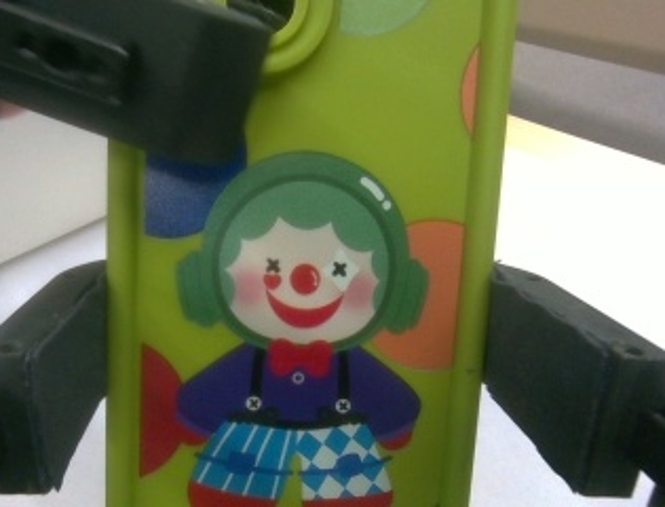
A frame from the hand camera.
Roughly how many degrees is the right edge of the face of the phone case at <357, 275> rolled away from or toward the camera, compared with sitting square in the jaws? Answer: toward the camera by 2 degrees
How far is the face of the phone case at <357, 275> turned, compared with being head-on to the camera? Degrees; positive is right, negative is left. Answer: 11
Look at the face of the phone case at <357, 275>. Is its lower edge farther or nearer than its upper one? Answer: farther
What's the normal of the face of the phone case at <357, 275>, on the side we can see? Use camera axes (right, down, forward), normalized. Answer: [0.15, 0.09, -0.99]
